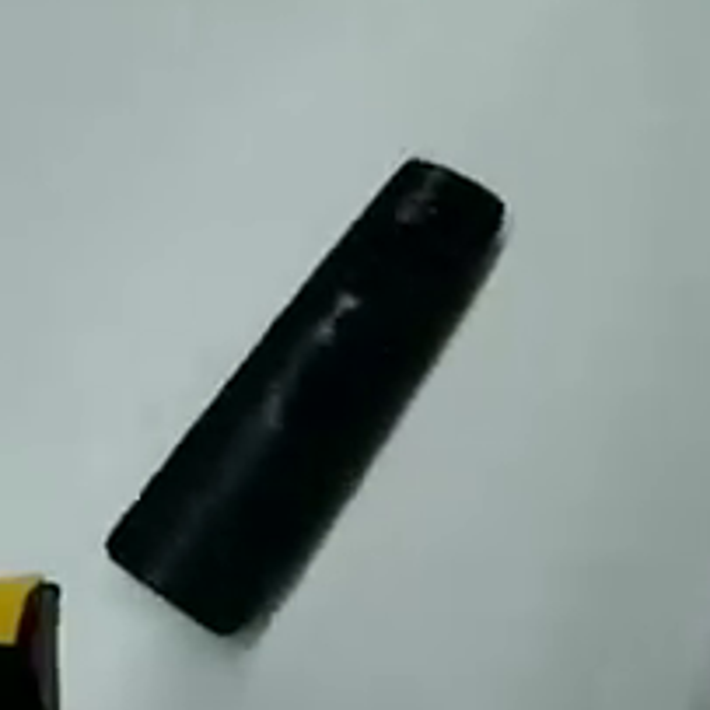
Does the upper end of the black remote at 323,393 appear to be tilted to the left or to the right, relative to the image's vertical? To the right
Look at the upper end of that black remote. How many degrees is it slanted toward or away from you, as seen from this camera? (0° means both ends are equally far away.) 24° away from me
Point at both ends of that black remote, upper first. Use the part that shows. 465,175 and 180,609
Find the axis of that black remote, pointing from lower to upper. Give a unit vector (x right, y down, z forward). (0.49, -0.76, 0.42)
